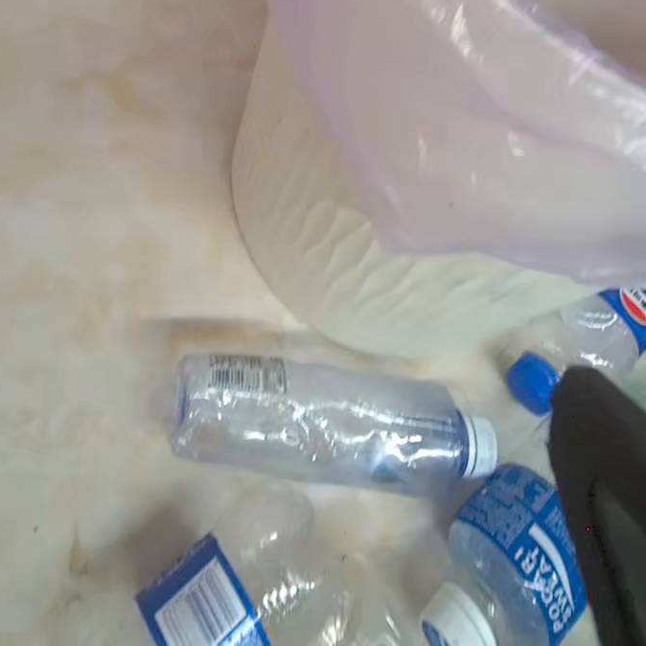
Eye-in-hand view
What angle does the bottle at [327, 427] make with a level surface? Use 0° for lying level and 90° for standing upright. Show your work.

Ends: left [172, 400]; right [497, 457]
Axis, right to left (right, down, forward): [-0.94, -0.14, -0.31]
Up: [0.31, -0.27, -0.91]
Result: 2 deg

